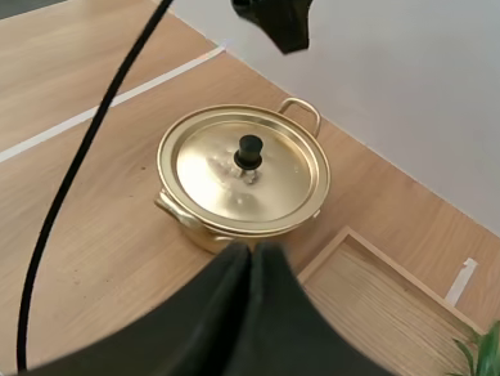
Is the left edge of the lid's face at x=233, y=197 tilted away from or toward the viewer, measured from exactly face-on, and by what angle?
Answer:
Toward by 11 deg
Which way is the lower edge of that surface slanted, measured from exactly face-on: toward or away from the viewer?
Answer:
Toward
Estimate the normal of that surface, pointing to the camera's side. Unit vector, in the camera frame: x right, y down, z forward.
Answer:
x=0.17, y=-0.66, z=-0.73
